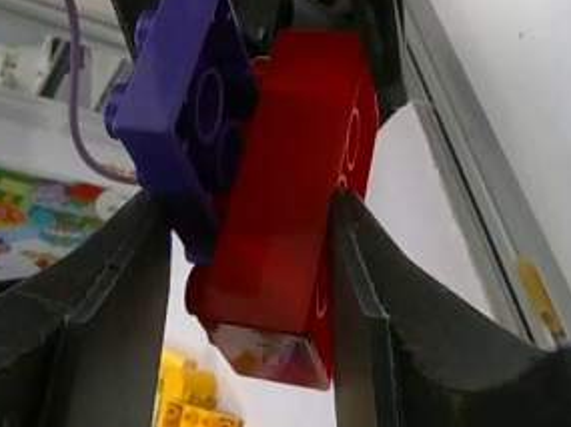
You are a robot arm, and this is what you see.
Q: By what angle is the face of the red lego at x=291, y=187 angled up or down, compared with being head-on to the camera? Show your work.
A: Normal (right, down, forward): [-0.13, -0.42, -0.90]
Result: up by 27°
